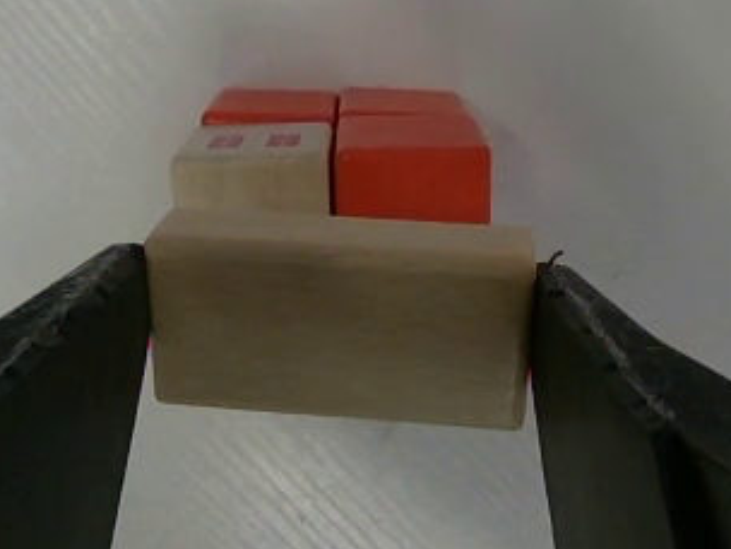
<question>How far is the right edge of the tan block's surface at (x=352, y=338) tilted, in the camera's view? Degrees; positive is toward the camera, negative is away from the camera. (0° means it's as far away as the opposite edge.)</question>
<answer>6</answer>
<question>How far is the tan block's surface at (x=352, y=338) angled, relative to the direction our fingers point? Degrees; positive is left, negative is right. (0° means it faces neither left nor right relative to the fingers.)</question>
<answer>4</answer>
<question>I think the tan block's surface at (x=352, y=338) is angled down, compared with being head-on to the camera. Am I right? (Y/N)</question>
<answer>Y</answer>
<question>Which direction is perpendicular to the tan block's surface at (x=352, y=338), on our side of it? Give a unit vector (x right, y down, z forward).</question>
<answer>(-0.08, 0.37, -0.92)</answer>
